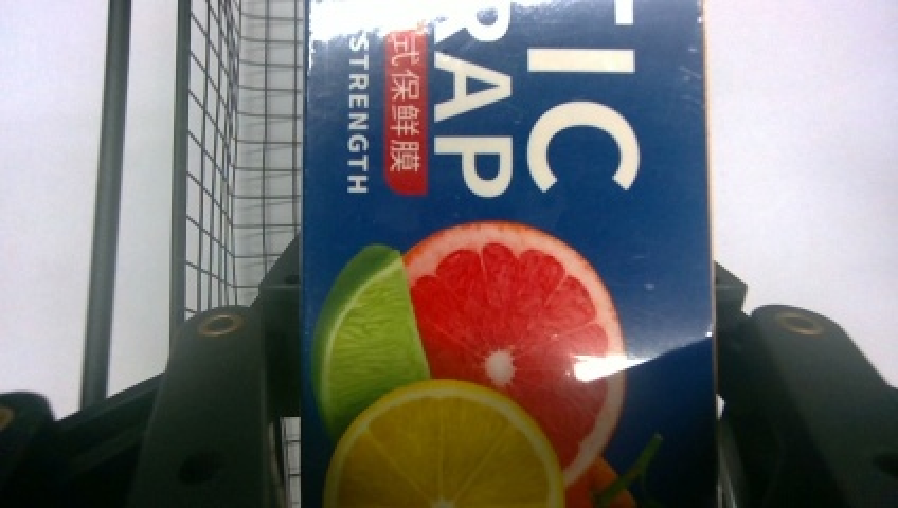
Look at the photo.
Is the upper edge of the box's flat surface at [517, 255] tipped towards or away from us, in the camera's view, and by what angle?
5 deg away from us

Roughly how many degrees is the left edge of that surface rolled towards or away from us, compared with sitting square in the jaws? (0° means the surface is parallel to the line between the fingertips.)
1 deg towards us

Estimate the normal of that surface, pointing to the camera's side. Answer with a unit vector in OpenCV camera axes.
[0.02, -0.09, -1.00]

